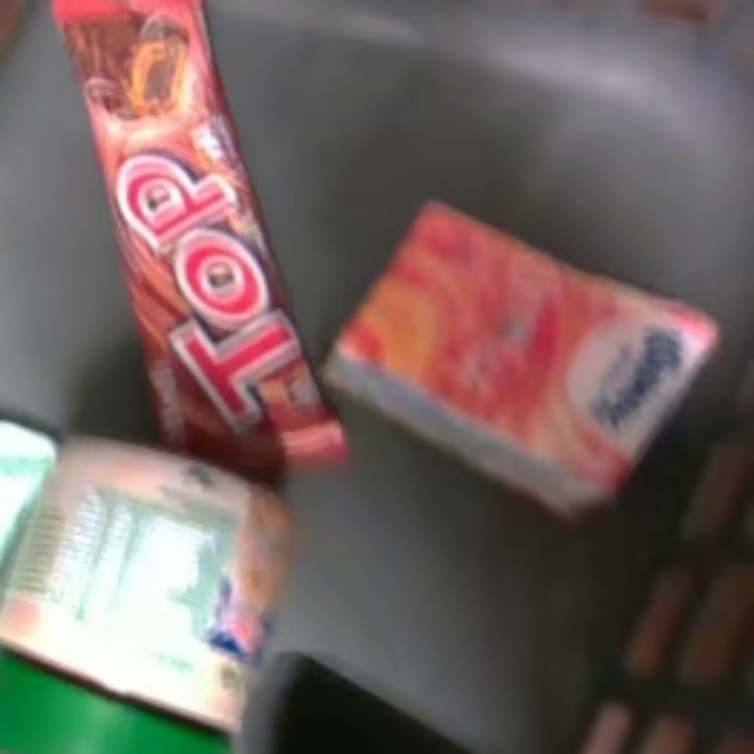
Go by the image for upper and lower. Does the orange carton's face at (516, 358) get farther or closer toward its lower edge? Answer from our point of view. closer
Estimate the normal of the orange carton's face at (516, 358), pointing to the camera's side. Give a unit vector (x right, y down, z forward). [0.14, -0.31, -0.94]
